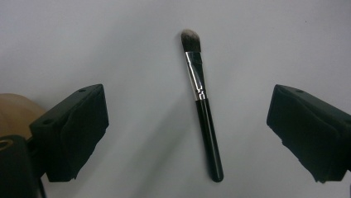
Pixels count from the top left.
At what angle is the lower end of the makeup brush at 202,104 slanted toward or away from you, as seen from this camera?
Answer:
Toward me by 3 degrees.
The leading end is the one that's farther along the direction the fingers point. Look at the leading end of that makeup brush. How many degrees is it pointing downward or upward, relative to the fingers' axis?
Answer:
Upward by 67 degrees.
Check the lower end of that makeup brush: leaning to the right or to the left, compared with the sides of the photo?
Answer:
To the right.
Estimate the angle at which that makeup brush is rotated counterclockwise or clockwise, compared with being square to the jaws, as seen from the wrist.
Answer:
Counterclockwise by 11 degrees.
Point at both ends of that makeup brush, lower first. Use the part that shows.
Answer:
217,182 and 187,29
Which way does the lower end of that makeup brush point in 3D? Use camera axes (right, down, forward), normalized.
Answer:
x=0.18, y=0.98, z=-0.09
